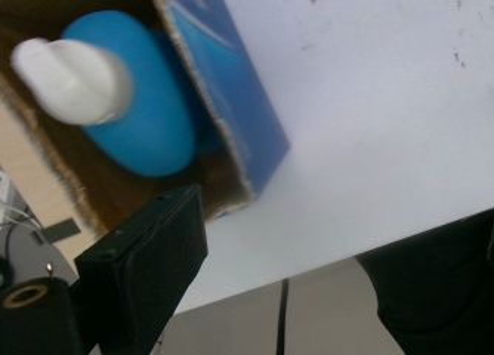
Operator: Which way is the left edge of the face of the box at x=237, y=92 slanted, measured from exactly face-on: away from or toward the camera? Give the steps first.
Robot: Normal (right, down, forward): x=0.88, y=-0.36, z=-0.30
Result: Toward.
